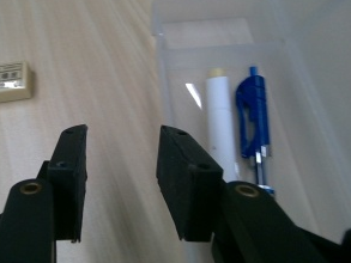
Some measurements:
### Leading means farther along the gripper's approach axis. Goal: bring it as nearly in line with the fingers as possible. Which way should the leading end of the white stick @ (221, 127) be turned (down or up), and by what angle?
turn it 52 degrees down

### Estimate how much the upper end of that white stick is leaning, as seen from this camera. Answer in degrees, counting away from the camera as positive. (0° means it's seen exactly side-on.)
20

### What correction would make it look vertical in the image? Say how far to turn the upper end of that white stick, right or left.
turn it 6 degrees right

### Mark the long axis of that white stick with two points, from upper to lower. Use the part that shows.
(215, 75) and (227, 180)

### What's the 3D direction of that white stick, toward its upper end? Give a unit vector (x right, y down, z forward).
(-0.04, -0.95, 0.32)

